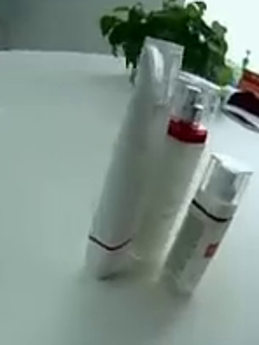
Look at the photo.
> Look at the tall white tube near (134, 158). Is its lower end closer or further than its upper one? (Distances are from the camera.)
Further.
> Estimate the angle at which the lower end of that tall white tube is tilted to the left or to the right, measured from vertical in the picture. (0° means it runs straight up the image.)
To the left by 16 degrees.
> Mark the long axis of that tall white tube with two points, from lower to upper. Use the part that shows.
(97, 276) and (165, 41)
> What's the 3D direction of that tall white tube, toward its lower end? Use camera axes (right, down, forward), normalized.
[-0.27, 0.88, 0.39]
